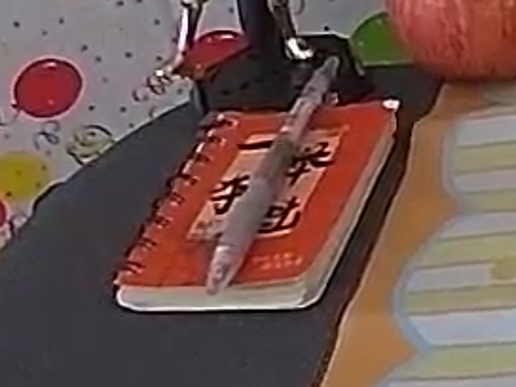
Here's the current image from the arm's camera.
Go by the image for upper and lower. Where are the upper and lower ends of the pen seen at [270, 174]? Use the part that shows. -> [333, 61] and [212, 289]
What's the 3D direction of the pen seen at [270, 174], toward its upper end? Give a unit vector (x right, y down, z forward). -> (0.32, -0.60, 0.73)
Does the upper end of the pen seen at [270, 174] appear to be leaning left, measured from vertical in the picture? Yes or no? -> no
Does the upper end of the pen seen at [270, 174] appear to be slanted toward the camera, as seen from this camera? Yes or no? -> no
